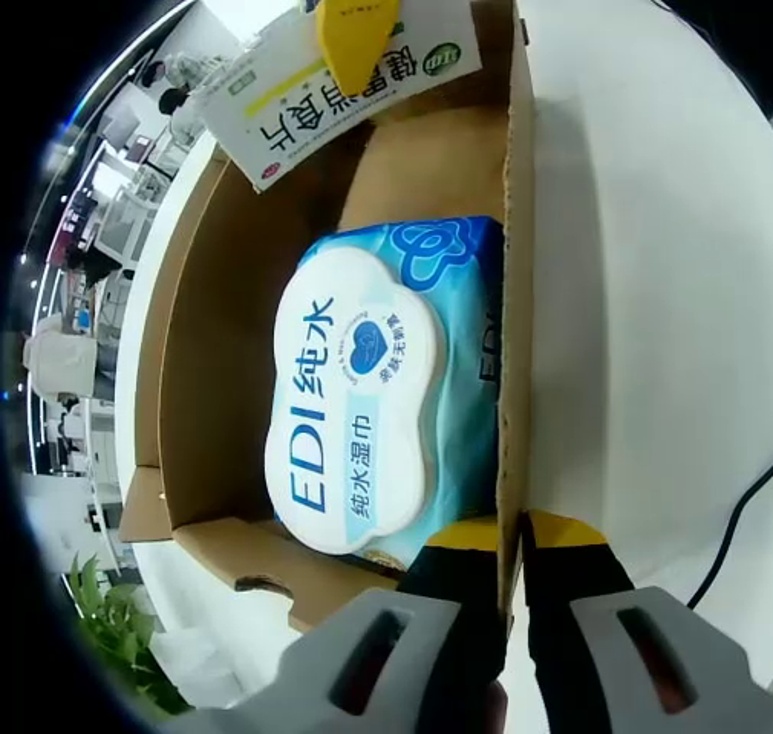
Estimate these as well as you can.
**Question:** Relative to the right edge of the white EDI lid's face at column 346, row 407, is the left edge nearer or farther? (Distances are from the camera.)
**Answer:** Farther

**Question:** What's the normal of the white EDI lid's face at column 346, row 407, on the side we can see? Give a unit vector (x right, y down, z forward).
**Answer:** (-0.50, -0.11, -0.86)

